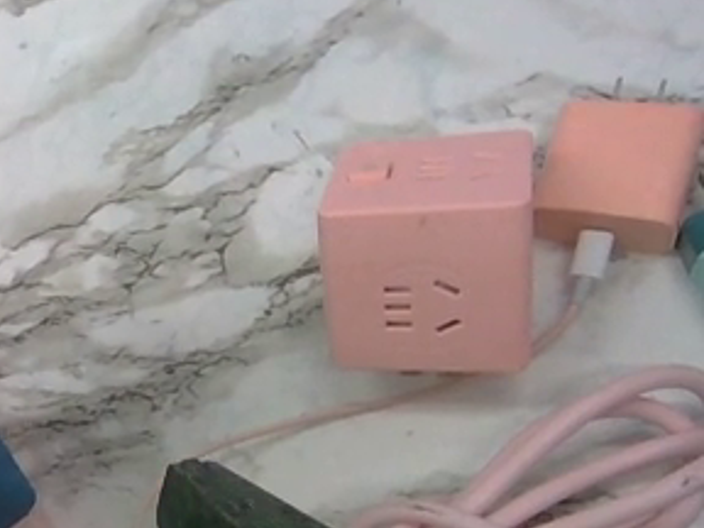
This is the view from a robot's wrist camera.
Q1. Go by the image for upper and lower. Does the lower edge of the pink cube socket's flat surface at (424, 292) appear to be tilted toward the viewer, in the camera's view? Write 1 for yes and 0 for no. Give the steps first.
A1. Normal (right, down, forward): (-0.12, 0.45, -0.88)
Result: 0

